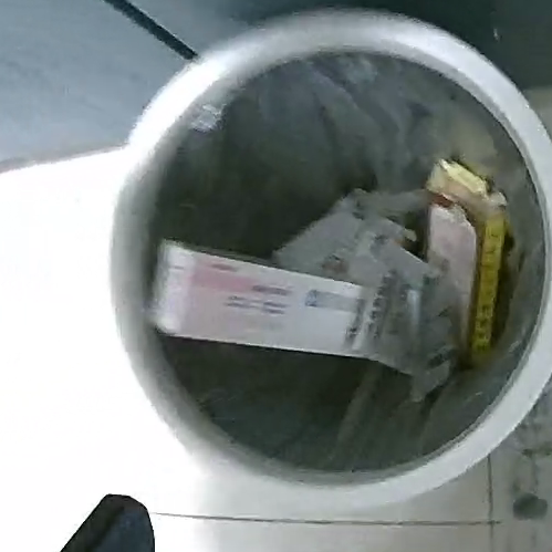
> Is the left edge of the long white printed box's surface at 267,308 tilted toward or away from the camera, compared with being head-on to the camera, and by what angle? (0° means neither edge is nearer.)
toward by 28 degrees
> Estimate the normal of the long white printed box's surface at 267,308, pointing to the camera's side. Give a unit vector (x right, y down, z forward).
(0.49, -0.05, -0.87)
